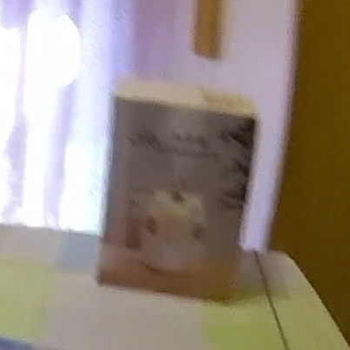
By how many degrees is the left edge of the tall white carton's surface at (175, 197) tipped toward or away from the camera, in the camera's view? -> Toward by 3°.
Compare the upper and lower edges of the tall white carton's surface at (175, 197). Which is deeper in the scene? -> Lower.
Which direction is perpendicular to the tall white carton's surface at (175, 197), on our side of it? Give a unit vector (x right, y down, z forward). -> [0.05, 0.25, -0.97]
